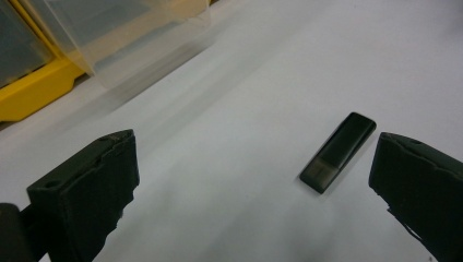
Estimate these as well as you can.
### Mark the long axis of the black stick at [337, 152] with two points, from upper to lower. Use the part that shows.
[367, 116] and [308, 186]

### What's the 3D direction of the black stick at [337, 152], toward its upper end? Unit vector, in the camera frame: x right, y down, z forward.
x=0.71, y=-0.60, z=0.38

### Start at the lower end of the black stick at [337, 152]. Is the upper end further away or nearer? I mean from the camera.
further away

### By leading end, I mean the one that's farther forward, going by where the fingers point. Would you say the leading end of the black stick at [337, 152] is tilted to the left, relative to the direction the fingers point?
no

